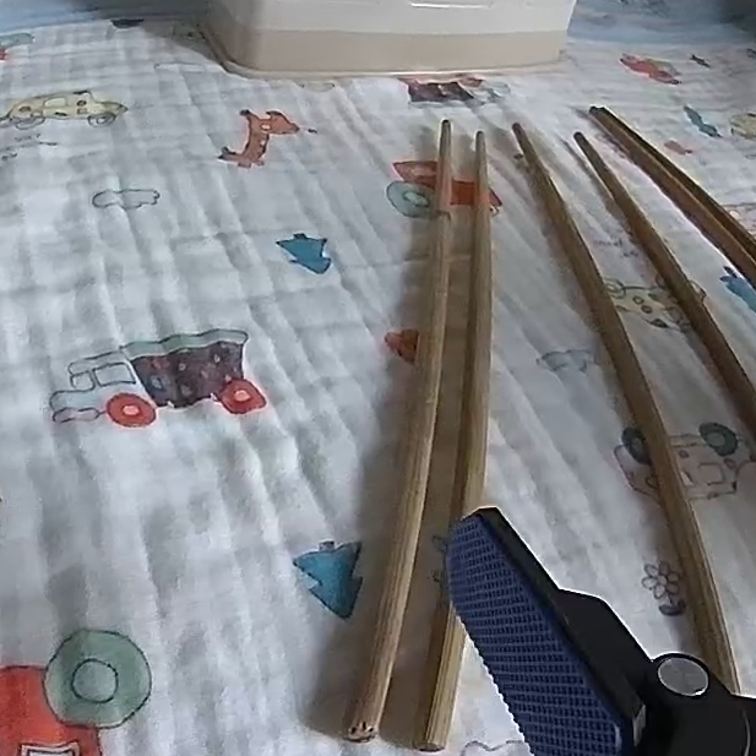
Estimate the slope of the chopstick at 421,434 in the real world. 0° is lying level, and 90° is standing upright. 0°
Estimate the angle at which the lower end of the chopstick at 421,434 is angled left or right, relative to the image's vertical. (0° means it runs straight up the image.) 8° left
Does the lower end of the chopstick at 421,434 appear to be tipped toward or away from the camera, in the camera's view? toward the camera
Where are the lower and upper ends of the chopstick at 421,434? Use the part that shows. 362,742 and 446,120
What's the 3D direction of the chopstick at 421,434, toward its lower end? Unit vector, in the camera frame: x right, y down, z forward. [-0.13, 0.73, -0.67]
